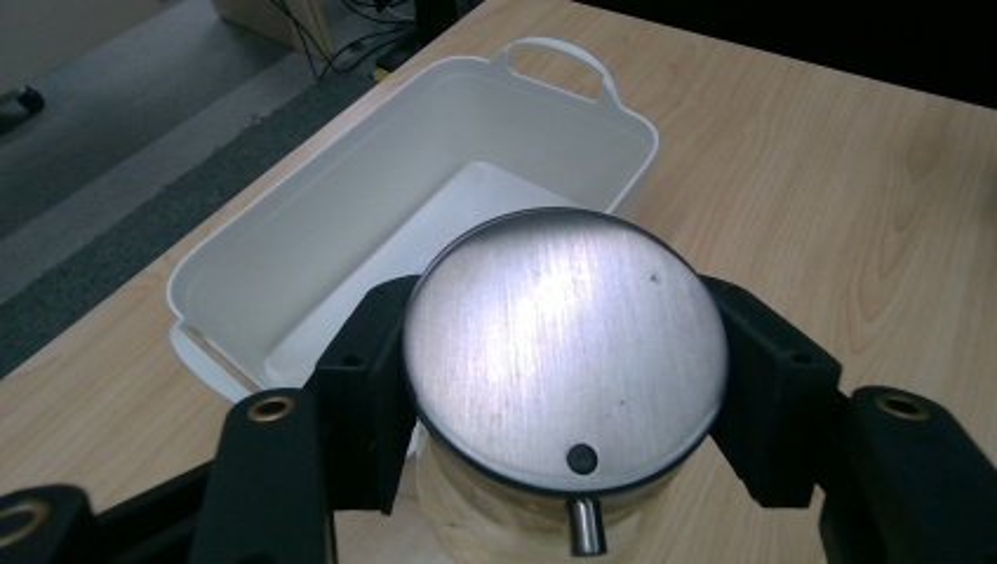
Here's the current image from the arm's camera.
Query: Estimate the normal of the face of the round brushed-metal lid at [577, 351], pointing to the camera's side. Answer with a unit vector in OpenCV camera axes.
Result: [0.00, -0.57, -0.82]
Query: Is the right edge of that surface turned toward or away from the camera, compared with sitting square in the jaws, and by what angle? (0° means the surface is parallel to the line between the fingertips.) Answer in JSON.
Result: {"direction": "none", "degrees": 0}
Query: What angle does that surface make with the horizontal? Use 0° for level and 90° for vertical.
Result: 4 degrees
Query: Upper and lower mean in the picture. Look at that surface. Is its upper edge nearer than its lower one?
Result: no
